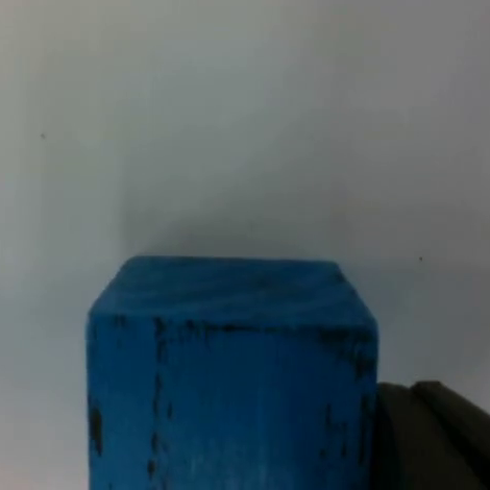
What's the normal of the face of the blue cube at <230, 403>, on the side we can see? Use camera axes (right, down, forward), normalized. [-0.03, 0.10, -0.99]
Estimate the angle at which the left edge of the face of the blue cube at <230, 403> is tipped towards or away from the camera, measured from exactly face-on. away by 3 degrees
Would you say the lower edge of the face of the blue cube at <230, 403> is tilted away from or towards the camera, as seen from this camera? away
